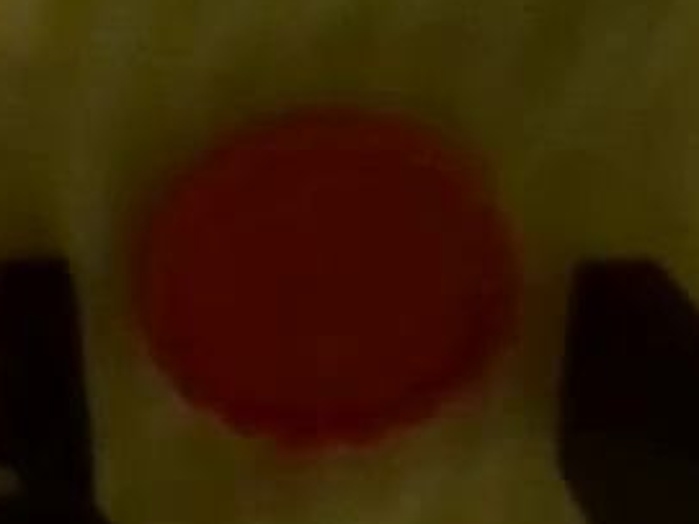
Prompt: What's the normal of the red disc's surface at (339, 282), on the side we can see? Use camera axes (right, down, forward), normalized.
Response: x=0.24, y=0.36, z=-0.90

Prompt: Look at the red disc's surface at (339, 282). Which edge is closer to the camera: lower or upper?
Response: upper

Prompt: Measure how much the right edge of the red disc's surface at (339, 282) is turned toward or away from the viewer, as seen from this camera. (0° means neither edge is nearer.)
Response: 15° away

